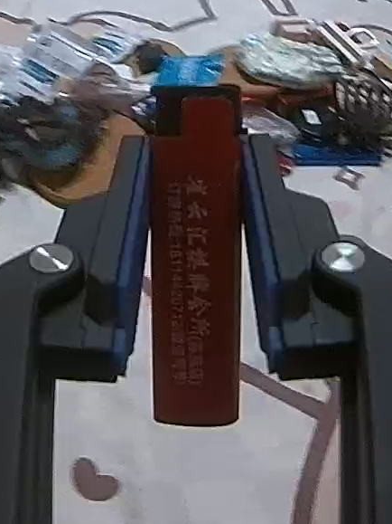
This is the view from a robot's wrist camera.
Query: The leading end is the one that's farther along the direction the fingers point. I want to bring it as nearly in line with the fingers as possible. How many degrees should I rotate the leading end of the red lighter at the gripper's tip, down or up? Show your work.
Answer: Ends: upper (192, 85); lower (199, 427)
Axis, lower to upper (right, down, forward): [-0.02, -0.97, -0.24]
Fingers: [-0.02, -0.66, 0.75]
Result: turn it down by 63 deg
